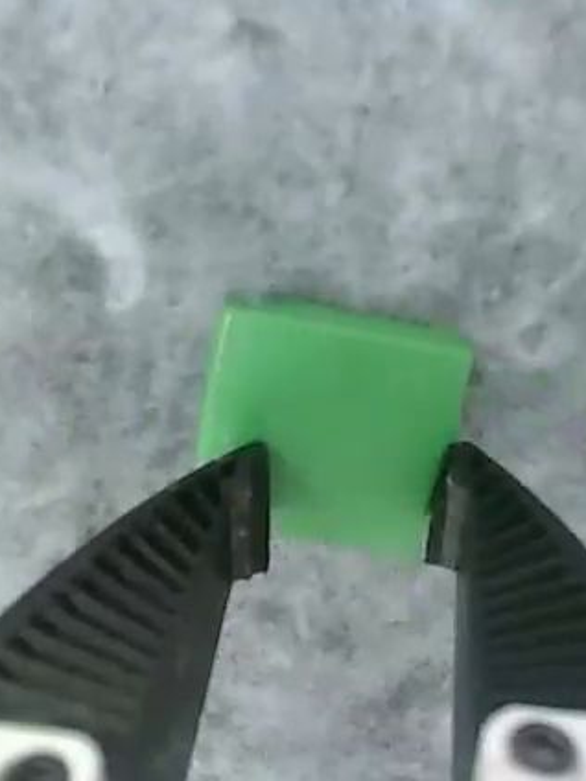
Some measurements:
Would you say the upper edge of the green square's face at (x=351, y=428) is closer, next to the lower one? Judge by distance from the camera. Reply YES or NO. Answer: YES
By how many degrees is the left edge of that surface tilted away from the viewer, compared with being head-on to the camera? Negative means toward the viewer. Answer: 2
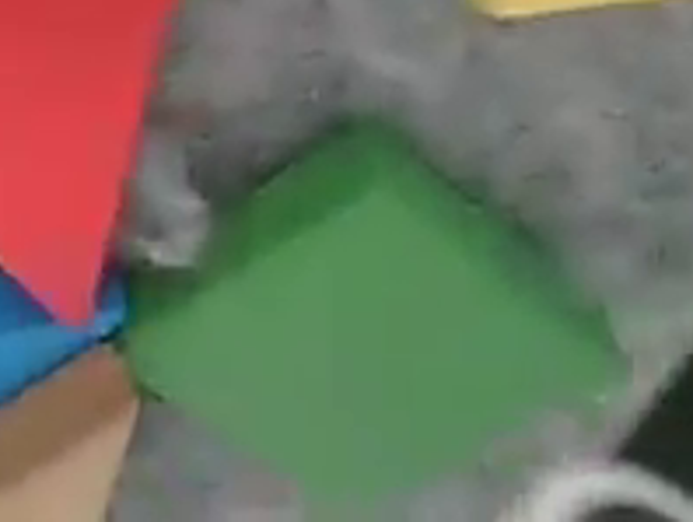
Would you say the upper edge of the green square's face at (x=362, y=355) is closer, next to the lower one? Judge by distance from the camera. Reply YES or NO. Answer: YES
